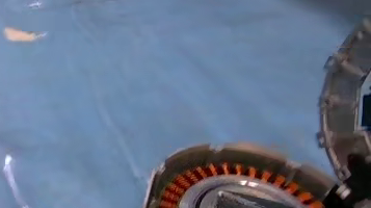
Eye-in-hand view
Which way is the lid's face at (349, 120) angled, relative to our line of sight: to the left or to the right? to the left
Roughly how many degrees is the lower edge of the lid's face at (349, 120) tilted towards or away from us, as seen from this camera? 5 degrees away from us
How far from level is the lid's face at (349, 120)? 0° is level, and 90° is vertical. 72 degrees
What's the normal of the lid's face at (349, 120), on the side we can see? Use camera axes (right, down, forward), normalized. [-0.57, 0.06, -0.82]
